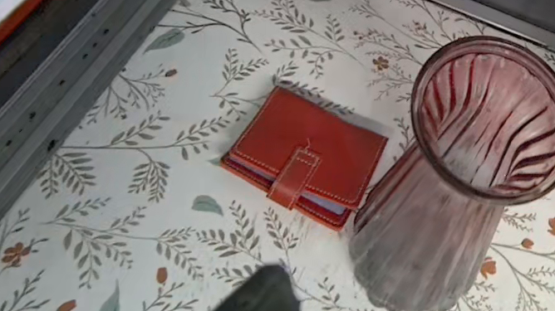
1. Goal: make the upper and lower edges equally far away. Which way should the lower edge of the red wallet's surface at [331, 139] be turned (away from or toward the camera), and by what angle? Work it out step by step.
Normal (right, down, forward): (0.05, -0.46, -0.89)
Result: turn it 29° away from the camera
